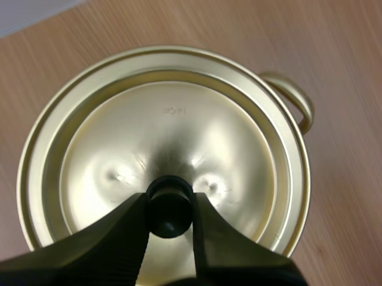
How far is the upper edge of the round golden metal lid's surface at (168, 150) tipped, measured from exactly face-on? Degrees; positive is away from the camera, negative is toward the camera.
-5
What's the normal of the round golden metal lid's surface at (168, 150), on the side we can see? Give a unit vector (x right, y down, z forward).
[0.03, 0.06, -1.00]
